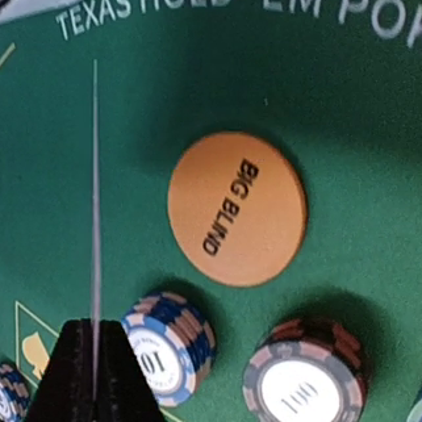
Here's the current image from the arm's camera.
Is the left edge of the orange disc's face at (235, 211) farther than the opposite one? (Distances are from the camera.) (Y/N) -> Y
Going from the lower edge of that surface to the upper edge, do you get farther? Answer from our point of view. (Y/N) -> N
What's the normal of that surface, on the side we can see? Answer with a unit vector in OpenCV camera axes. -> [-0.54, 0.24, -0.81]
